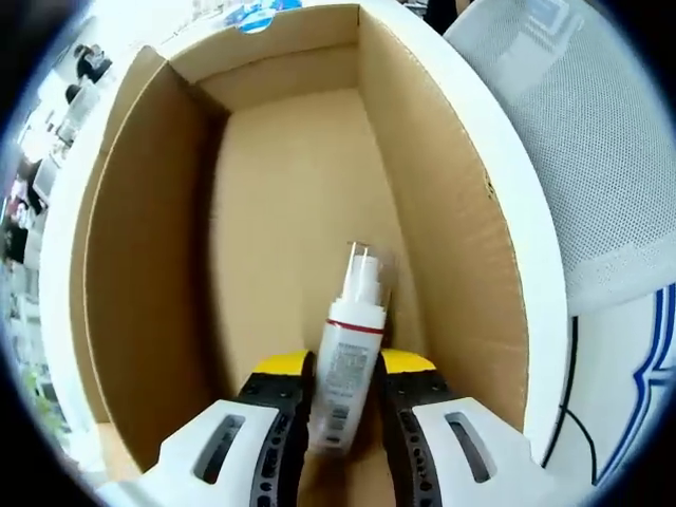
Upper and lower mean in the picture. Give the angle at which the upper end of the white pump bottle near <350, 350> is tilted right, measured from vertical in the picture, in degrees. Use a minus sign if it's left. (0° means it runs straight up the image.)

12

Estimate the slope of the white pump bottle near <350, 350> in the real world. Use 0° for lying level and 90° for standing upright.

14°

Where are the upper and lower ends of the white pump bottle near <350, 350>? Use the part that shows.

<370, 244> and <326, 453>

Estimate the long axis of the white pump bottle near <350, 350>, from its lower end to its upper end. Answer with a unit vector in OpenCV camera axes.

x=0.21, y=-0.88, z=0.42

